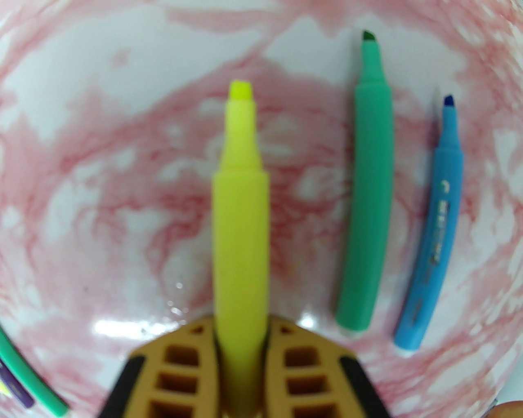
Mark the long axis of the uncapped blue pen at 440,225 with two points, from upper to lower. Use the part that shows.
447,94 and 401,350
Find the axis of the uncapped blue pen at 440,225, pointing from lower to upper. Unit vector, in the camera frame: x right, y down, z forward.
(0.13, -0.99, -0.11)
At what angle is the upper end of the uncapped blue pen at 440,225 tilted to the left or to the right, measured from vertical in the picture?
right by 10 degrees
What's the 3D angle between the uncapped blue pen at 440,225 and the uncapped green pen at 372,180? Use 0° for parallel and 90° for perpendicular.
5 degrees
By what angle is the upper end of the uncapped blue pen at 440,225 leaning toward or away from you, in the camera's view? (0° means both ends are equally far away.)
toward by 5 degrees
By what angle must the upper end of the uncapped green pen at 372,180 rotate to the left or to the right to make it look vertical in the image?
turn it left by 3 degrees
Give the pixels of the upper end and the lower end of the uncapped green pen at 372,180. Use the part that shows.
365,30 and 351,330
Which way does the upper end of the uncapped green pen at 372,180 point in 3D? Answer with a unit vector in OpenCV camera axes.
(0.05, -0.99, -0.12)
